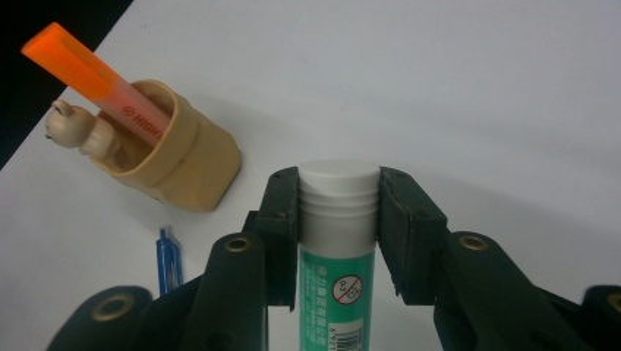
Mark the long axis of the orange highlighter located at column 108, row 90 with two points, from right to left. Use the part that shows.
column 164, row 134 and column 36, row 35
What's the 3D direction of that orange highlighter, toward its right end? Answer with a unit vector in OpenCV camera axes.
[0.39, 0.48, 0.79]
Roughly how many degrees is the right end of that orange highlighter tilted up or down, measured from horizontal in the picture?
38° down
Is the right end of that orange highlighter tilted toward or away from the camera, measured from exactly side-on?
away from the camera
